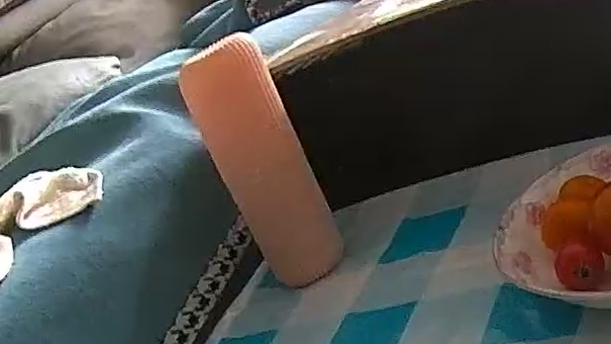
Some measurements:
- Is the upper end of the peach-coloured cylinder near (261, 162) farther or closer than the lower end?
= Closer
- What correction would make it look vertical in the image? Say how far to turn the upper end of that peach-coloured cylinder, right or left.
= Turn it 26 degrees right
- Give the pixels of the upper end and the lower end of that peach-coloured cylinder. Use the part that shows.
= (208, 47) and (319, 278)
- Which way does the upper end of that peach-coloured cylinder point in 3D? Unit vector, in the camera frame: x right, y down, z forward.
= x=-0.43, y=-0.85, z=-0.29
